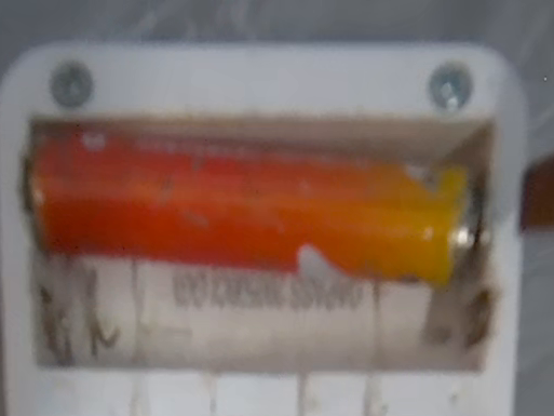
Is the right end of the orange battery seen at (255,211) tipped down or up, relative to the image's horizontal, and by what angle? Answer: Down by 6 deg.
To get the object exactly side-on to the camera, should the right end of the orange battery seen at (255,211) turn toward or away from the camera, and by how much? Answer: Turn it away from the camera by 4 deg.
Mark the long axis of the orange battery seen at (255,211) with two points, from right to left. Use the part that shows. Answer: (479,234) and (25,187)
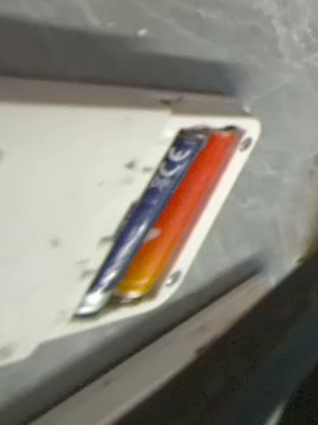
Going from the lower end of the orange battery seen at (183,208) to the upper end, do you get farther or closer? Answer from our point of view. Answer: Closer.
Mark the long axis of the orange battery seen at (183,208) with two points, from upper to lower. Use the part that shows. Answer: (231,128) and (128,302)
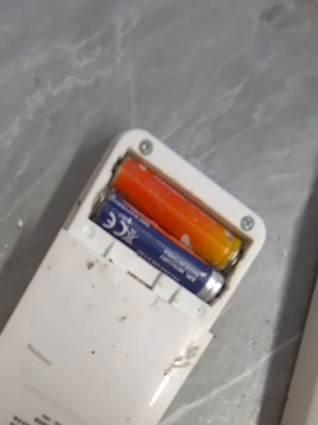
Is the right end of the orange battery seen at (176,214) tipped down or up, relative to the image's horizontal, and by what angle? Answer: Down by 39 deg.
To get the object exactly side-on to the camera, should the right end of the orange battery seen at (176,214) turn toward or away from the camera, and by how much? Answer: Turn it toward the camera by 7 deg.
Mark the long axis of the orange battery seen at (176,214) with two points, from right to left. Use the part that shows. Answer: (234,262) and (119,167)
